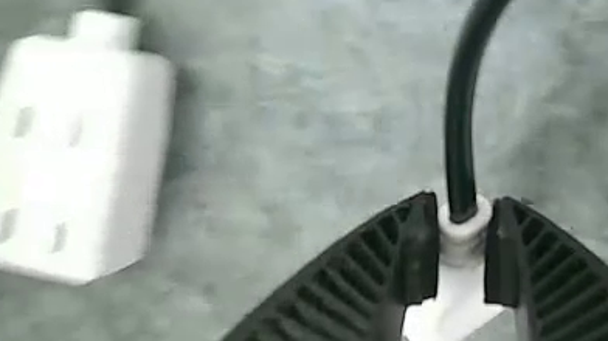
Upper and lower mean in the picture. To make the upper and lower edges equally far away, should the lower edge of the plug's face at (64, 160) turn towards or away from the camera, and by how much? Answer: Turn it 5° towards the camera
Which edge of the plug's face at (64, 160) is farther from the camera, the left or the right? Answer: Left
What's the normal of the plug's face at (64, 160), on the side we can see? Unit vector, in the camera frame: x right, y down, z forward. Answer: (-0.21, 0.10, -0.97)
